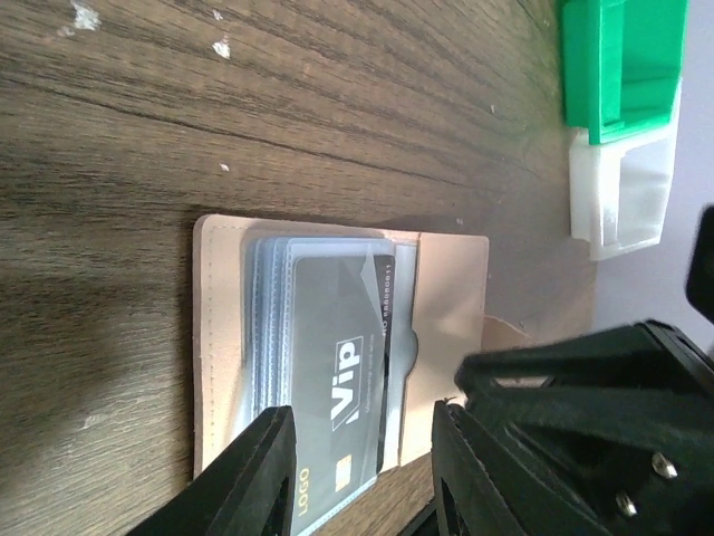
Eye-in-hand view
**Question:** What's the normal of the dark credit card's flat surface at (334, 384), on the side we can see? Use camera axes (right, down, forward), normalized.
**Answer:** [0.81, 0.08, -0.59]

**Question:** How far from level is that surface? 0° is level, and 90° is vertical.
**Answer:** 1°.

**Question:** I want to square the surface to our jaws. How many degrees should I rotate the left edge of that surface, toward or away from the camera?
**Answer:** Turn it away from the camera by 54°.

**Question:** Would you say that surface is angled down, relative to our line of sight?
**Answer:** Yes.

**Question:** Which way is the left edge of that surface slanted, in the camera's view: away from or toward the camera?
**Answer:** Toward the camera.

